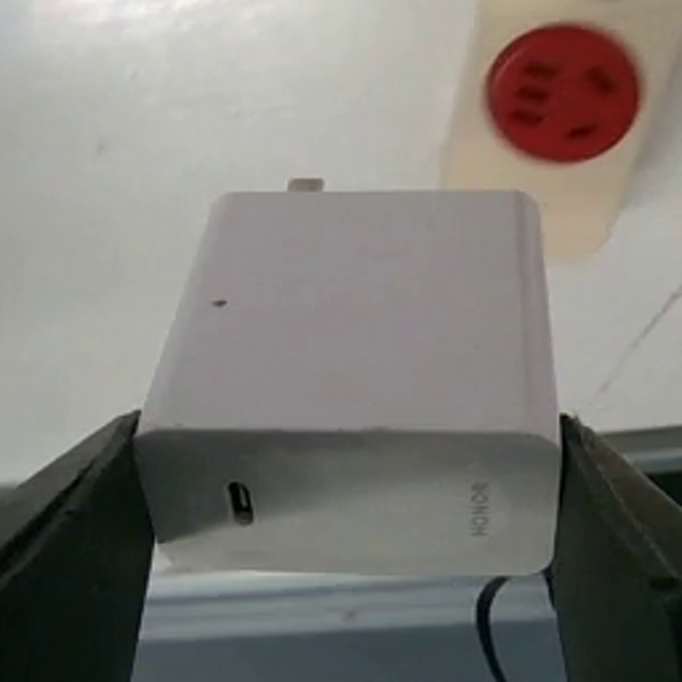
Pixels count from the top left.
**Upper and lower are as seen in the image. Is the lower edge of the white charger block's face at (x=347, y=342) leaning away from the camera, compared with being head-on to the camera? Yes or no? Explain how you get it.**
Normal (right, down, forward): (-0.06, -0.77, -0.63)
Result: no

